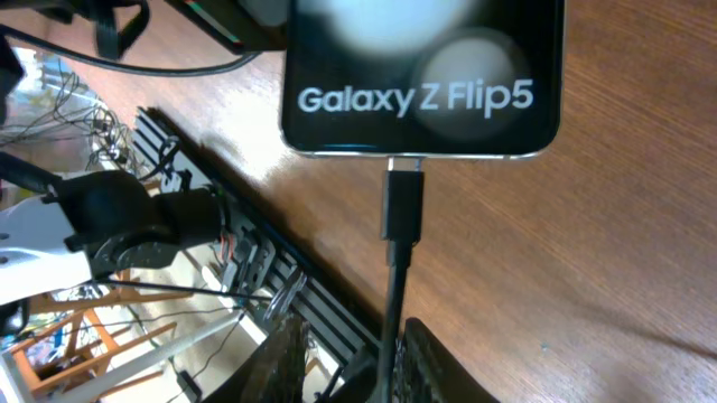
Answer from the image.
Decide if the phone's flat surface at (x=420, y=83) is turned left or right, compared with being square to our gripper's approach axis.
Left
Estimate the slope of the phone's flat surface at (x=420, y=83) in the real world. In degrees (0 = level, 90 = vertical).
22 degrees
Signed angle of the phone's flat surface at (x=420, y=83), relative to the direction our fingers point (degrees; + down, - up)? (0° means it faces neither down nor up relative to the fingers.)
-28
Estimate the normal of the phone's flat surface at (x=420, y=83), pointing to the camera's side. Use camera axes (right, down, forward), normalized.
x=-0.24, y=-0.06, z=-0.97
